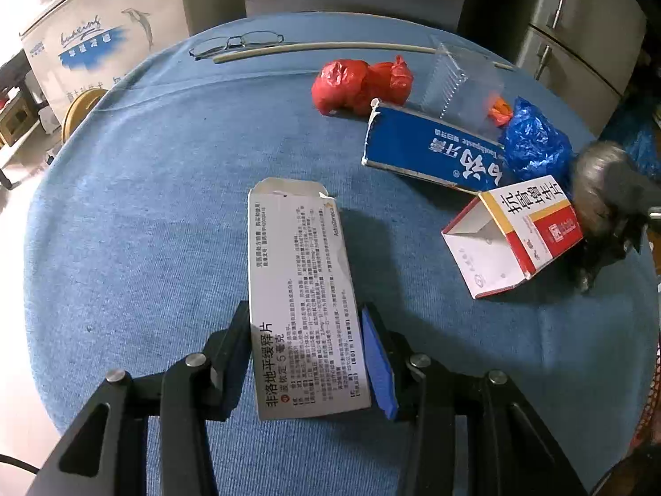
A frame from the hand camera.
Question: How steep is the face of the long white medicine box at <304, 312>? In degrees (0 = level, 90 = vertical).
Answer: 9°.

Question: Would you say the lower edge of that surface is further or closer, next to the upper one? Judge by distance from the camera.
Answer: Closer.

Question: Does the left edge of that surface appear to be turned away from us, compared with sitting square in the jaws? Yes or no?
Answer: No.

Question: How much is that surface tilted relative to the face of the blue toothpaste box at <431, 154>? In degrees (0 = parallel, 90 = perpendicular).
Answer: 38°.

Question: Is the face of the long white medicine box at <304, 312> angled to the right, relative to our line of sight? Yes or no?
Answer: Yes.

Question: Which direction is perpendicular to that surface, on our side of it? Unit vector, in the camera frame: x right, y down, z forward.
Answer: [0.24, -0.50, -0.83]

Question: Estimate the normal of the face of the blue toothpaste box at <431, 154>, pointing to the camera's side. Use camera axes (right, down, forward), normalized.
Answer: [0.03, 0.09, -1.00]

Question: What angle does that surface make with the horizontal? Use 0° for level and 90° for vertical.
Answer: 35°.

